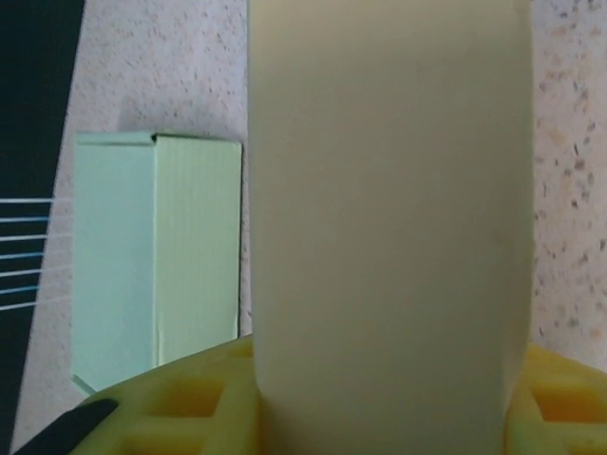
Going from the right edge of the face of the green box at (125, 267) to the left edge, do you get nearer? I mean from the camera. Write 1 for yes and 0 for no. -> 0
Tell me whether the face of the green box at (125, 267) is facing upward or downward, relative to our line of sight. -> Downward
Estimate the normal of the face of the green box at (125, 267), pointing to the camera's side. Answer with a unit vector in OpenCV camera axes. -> [-0.72, 0.08, -0.69]
